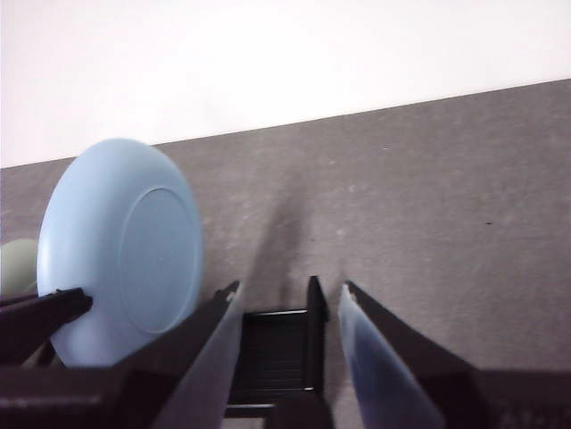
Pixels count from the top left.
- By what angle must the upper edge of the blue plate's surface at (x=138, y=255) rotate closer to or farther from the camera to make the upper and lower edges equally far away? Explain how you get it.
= Normal (right, down, forward): (0.93, -0.09, -0.35)
Result: turn it 4° closer to the camera
